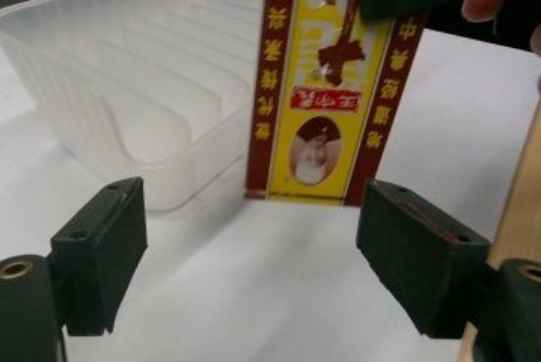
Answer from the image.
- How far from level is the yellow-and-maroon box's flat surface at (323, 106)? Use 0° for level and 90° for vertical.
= 73 degrees
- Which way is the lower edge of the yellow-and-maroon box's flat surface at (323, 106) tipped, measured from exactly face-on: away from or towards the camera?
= Away
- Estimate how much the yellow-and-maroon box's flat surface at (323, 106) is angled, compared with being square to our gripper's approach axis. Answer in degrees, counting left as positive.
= 3
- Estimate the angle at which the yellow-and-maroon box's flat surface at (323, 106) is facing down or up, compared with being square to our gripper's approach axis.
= 11 degrees down
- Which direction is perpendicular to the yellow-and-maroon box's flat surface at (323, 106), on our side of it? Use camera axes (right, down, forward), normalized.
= [0.07, 0.50, -0.87]
